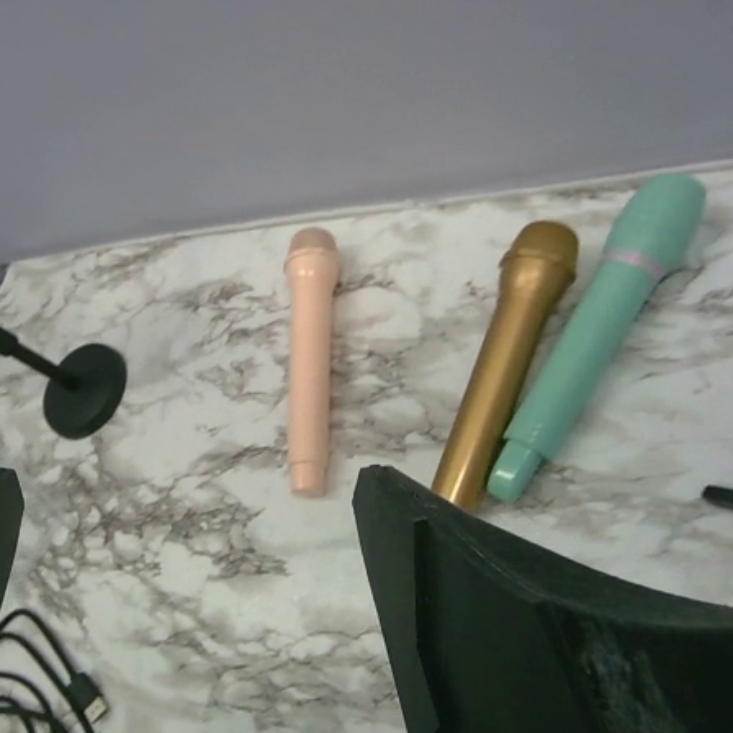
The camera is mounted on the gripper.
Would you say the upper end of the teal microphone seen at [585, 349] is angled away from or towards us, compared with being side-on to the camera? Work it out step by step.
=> Ends: upper [688, 176]; lower [497, 498]
Axis, lower to upper (right, down, forward): x=0.50, y=-0.85, z=0.16
Result: away
